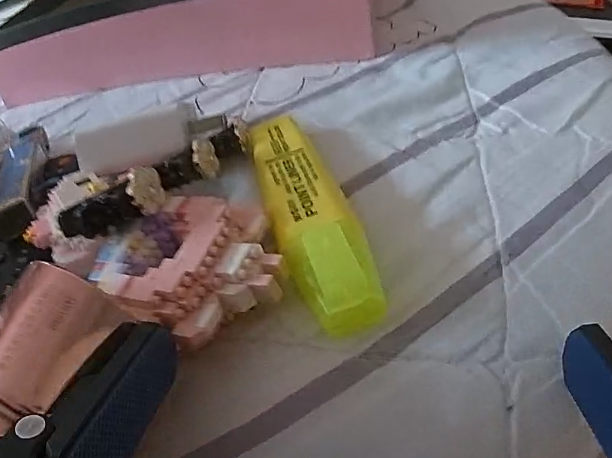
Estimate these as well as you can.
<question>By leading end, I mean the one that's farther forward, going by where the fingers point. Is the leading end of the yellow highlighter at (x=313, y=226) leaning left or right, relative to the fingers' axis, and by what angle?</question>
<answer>23° left.</answer>
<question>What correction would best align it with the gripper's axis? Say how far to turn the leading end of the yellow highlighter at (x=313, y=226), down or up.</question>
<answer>Turn it 26° down.</answer>
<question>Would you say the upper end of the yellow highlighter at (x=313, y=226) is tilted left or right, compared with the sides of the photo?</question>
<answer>Left.</answer>
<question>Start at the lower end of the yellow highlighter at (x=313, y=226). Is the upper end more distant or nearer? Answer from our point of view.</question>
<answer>More distant.</answer>
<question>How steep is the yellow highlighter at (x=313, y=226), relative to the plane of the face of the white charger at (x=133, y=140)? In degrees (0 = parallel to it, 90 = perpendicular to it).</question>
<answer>53°.</answer>
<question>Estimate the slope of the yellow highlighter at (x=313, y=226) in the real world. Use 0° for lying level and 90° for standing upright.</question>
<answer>2°.</answer>
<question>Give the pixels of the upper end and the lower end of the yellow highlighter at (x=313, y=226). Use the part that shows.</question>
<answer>(x=269, y=118) and (x=360, y=332)</answer>
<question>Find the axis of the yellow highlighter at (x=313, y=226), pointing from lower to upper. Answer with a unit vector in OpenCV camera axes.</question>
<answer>(-0.27, -0.66, 0.71)</answer>
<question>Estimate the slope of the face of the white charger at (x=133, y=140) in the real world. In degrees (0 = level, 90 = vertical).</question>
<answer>53°.</answer>
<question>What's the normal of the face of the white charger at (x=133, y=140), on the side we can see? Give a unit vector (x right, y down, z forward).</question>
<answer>(-0.05, 0.17, -0.98)</answer>
